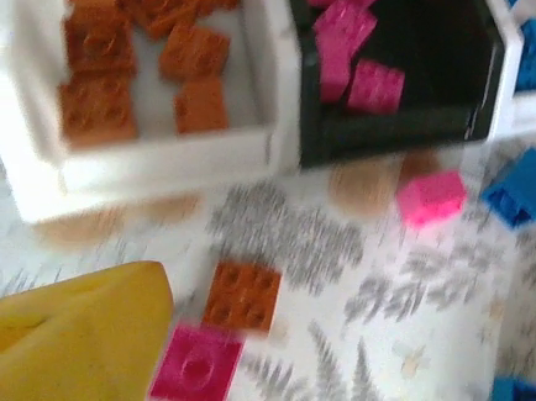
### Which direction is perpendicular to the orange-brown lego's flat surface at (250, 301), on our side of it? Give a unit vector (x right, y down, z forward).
x=0.10, y=-0.27, z=-0.96

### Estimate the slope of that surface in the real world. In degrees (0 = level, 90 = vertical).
1°

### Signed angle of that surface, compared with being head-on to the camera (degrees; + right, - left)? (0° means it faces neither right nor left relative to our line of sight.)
4

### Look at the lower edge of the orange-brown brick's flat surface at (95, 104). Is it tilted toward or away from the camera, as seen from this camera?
Toward

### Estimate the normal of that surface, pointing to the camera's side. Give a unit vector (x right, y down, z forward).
x=0.17, y=-0.19, z=-0.97

